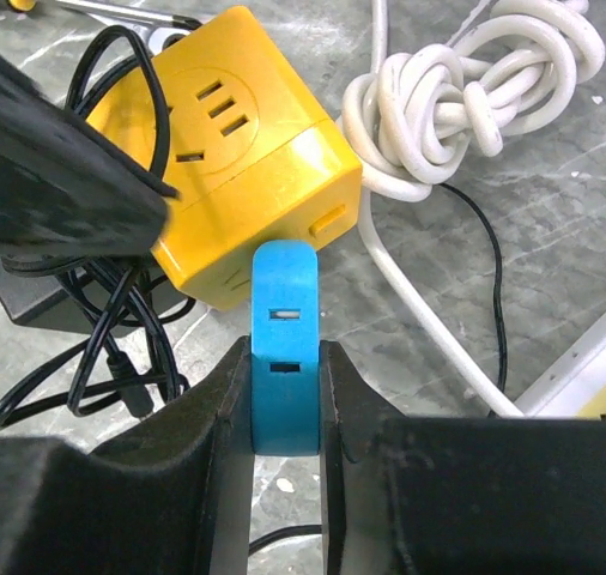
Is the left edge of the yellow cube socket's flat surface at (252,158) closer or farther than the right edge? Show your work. Normal (right, down, forward): (-0.10, -0.17, -0.98)
Result: Farther
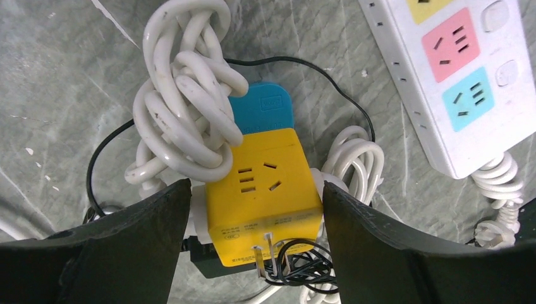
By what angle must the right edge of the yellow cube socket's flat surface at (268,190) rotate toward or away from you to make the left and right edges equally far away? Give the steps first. Normal (right, down, forward): (-0.04, -0.55, -0.84)
Result: Turn it 2 degrees away from me
